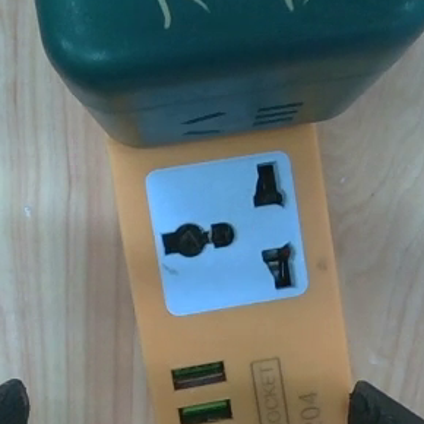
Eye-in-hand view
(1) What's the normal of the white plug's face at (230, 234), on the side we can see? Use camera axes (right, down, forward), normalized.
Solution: (0.05, -0.01, -1.00)
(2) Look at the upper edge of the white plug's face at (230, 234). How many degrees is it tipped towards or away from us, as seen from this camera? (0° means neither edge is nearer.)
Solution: towards us by 2°
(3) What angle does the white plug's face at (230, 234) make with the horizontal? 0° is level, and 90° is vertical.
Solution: 3°
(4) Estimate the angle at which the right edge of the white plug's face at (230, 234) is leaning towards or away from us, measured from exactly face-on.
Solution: away from us by 5°
